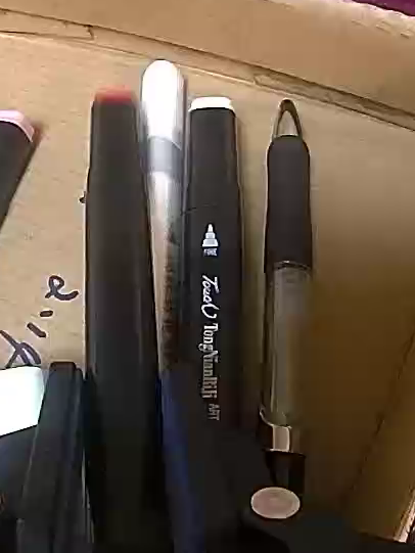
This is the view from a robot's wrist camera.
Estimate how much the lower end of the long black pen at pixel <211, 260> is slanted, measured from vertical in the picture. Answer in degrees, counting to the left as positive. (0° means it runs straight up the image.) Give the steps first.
Ends: lower <210, 423>; upper <208, 97>
Result: 0
